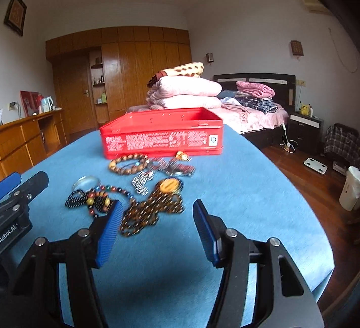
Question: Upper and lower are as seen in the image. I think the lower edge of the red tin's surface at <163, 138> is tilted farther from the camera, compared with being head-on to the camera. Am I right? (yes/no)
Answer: yes

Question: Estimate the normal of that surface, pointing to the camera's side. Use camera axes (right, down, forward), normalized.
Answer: x=0.01, y=0.42, z=-0.91

